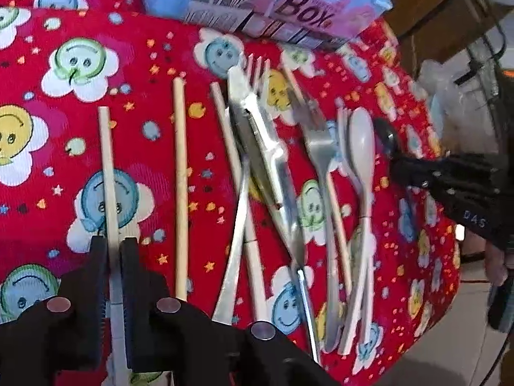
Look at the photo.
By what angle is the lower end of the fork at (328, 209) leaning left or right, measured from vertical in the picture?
6 degrees right
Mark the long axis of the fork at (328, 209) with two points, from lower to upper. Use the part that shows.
(328, 352) and (297, 70)
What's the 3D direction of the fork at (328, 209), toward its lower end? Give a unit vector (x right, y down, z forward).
x=0.14, y=0.99, z=-0.08
